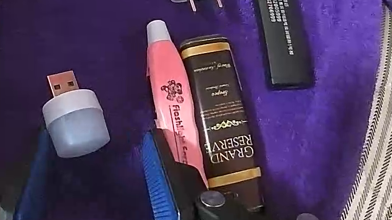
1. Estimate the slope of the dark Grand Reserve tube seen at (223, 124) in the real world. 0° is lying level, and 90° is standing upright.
2°
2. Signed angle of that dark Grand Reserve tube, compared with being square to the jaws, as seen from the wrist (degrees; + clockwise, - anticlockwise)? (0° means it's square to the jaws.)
-8
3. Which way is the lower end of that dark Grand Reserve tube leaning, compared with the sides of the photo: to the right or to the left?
to the right
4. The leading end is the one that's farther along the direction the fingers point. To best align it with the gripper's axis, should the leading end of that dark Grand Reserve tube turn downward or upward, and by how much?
turn it downward by 50°
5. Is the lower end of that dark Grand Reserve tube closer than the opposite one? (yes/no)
yes
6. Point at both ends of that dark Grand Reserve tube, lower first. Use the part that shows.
(238, 213) and (202, 35)
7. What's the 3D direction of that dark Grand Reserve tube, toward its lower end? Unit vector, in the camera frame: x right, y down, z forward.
x=0.20, y=0.96, z=-0.21
